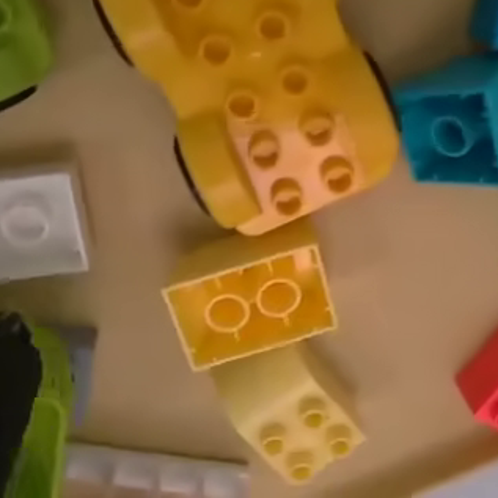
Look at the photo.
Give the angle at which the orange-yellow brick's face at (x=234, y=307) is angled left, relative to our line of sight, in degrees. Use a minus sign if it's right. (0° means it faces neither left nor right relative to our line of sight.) -3
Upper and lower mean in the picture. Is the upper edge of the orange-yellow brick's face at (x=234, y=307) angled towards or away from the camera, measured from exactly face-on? towards
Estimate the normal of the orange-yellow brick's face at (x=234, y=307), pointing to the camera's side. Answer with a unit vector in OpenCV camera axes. x=0.06, y=0.46, z=-0.89
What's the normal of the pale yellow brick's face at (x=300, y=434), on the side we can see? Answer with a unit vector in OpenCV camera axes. x=0.11, y=0.46, z=-0.88
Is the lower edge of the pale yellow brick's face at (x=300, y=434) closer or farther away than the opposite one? farther away
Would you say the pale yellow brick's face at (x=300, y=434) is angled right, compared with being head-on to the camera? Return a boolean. true
